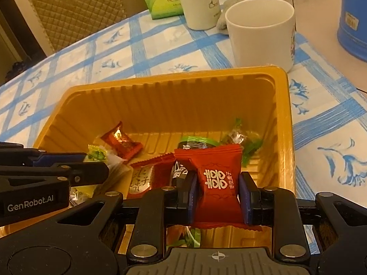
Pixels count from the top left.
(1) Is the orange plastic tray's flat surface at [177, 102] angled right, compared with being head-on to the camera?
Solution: No
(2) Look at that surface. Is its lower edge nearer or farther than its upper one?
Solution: Farther
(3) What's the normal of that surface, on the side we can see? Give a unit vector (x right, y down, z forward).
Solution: (-0.27, 0.63, -0.72)
